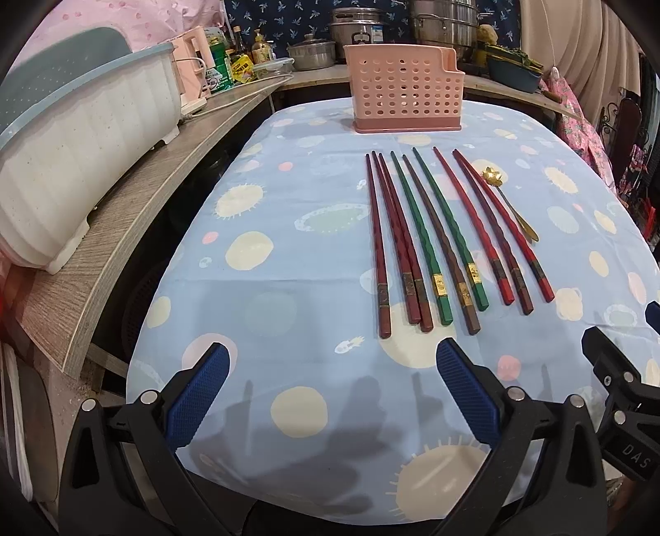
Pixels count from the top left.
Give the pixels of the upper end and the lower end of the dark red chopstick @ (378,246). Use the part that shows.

(367,153) and (385,338)

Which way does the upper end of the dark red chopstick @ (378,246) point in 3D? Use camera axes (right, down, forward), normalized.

x=0.05, y=-0.79, z=0.61

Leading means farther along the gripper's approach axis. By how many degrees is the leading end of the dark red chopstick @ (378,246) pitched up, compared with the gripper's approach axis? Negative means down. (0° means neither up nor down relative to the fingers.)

37

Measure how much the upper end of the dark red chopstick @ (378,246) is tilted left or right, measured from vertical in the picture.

Left by 6 degrees.

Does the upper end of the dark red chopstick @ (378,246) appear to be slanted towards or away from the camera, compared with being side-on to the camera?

Away.

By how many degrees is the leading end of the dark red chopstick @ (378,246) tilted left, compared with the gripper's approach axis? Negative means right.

-4

